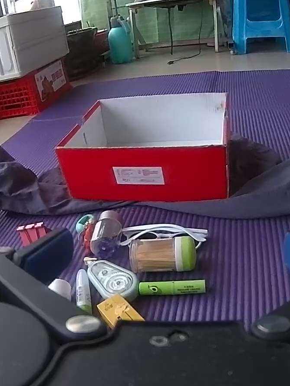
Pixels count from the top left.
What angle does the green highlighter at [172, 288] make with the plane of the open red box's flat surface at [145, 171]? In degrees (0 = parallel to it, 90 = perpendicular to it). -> 7 degrees
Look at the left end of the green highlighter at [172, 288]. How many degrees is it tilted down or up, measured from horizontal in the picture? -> 2 degrees down
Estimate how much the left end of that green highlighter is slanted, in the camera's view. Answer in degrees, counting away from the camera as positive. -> 8
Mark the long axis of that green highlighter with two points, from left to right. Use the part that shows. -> [138, 289] and [206, 286]
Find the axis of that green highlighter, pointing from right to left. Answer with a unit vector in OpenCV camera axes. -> x=-0.98, y=0.08, z=0.21
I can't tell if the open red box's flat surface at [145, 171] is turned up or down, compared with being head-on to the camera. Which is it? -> Down
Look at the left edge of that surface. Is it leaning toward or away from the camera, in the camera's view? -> Away
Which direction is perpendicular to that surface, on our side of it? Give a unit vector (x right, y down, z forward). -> x=-0.23, y=0.66, z=-0.72
